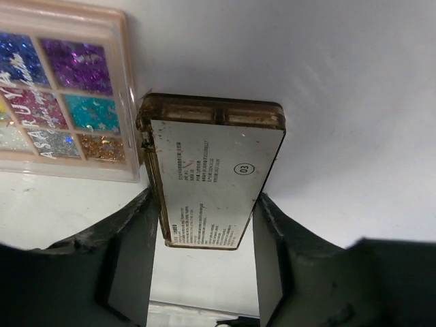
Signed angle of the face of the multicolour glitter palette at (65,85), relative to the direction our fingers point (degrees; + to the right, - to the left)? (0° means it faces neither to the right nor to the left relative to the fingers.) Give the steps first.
Normal (right, down, forward): [-0.02, 0.79, -0.61]
Fingers: [0.01, -0.77, 0.64]
Result: 0
